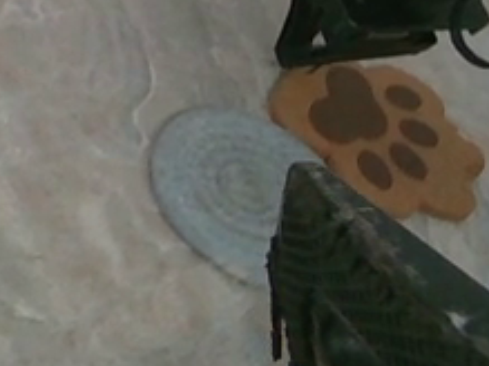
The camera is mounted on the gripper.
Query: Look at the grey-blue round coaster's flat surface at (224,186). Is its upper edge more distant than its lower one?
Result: Yes.
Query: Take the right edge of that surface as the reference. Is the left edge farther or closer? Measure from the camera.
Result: Closer.
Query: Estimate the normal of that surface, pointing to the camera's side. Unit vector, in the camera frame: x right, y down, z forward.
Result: [0.38, -0.57, -0.73]
